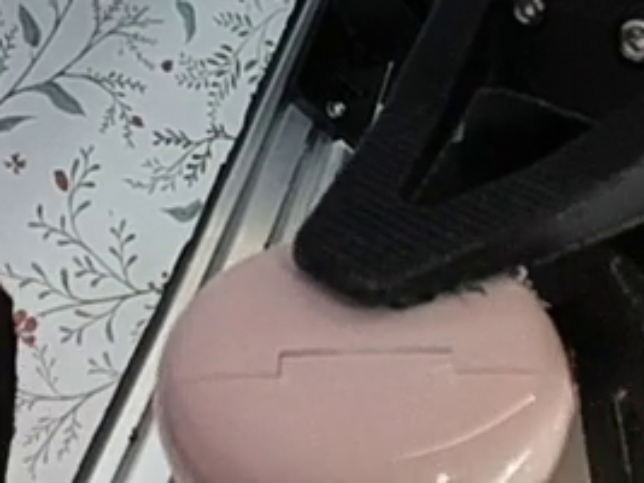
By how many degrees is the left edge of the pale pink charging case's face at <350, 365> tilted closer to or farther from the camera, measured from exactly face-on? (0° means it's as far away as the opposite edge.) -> 0 degrees
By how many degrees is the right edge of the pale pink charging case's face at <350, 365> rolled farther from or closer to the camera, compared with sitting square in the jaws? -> 2 degrees closer to the camera
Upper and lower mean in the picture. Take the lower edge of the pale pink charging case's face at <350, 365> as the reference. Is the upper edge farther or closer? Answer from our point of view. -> farther
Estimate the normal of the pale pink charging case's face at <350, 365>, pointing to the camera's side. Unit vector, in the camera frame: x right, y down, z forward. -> [-0.02, -0.73, -0.69]
